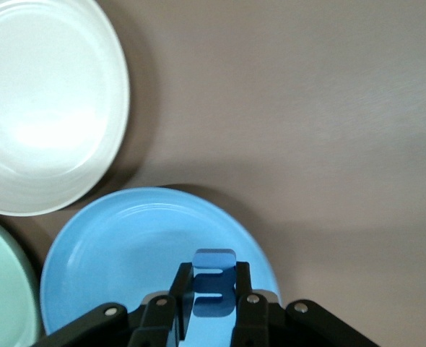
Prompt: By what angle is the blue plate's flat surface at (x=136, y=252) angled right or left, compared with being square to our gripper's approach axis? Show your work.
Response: Normal (right, down, forward): x=-0.16, y=0.13, z=-0.98
Fingers: x=0.06, y=-0.11, z=0.99
Result: left by 6 degrees

